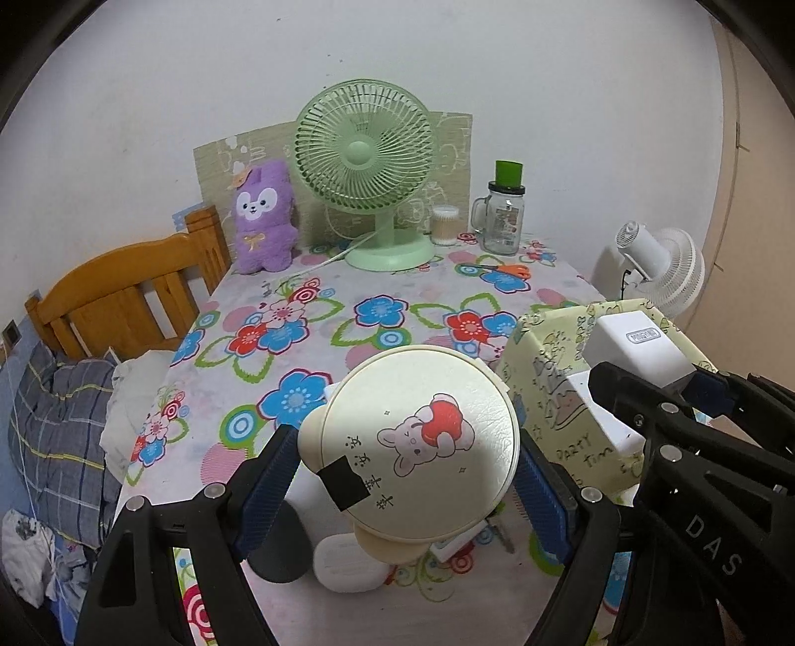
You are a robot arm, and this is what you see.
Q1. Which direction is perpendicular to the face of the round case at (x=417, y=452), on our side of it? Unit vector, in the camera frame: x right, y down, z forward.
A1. x=-0.19, y=-0.48, z=-0.86

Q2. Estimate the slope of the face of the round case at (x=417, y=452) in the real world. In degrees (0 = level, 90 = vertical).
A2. 26°

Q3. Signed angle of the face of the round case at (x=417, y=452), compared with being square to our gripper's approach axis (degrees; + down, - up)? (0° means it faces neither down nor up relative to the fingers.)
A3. -40

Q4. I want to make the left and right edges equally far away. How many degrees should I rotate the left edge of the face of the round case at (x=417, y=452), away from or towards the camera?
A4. turn it towards the camera by 7°

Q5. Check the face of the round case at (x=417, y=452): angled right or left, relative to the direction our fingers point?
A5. left

